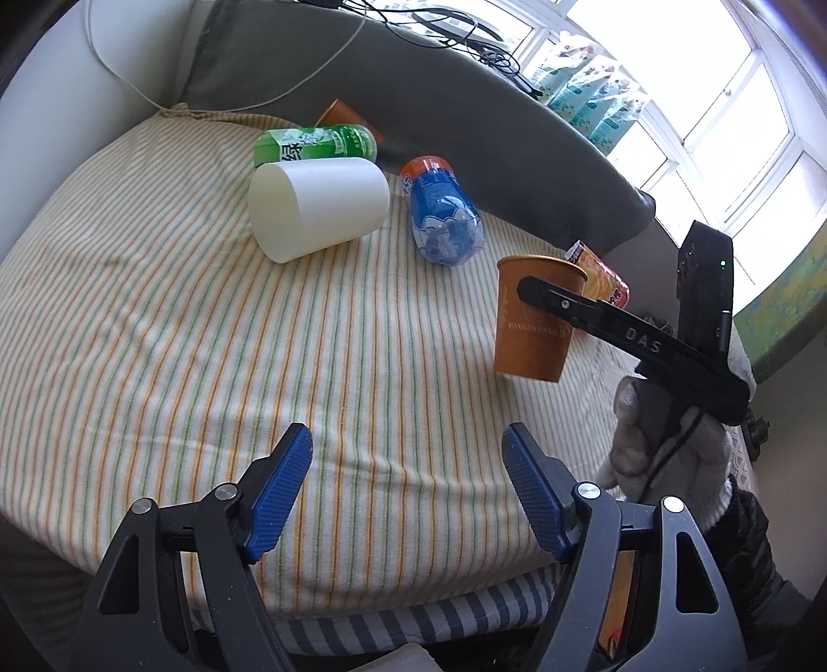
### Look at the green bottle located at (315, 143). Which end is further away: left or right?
right

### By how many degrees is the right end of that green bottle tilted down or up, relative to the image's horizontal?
up by 4°

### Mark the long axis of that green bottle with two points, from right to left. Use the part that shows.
(377, 141) and (253, 150)

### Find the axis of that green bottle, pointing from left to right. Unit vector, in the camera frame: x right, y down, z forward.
[0.68, -0.38, 0.62]

